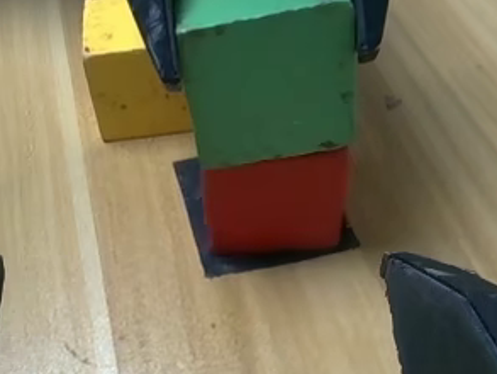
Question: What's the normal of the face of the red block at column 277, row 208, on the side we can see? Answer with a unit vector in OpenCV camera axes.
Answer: (0.08, 0.69, -0.72)

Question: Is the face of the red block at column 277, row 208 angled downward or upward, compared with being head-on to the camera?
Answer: Downward.

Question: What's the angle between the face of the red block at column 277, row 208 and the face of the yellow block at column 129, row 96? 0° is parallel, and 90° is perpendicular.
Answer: 4°.

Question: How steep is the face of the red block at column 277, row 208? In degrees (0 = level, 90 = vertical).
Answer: 87°.

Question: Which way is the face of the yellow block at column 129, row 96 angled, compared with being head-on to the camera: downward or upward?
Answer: Downward.

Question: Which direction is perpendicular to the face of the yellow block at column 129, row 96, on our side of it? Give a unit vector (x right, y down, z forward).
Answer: (0.15, 0.68, -0.72)

